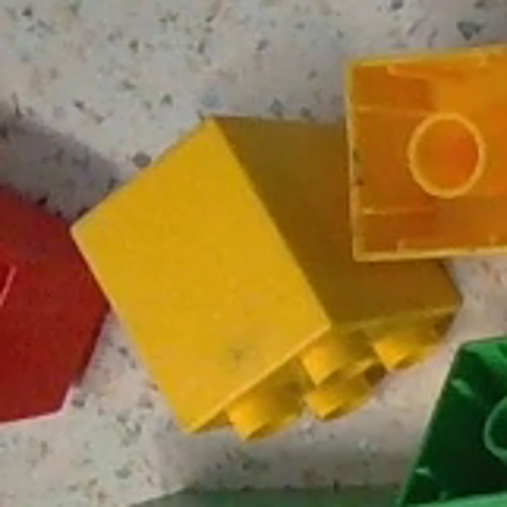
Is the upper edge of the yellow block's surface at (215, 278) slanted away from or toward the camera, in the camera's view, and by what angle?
toward the camera by 6 degrees
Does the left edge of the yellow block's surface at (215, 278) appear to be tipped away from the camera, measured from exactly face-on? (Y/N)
Y
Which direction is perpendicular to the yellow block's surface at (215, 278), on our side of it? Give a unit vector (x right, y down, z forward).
(-0.67, 0.05, -0.74)
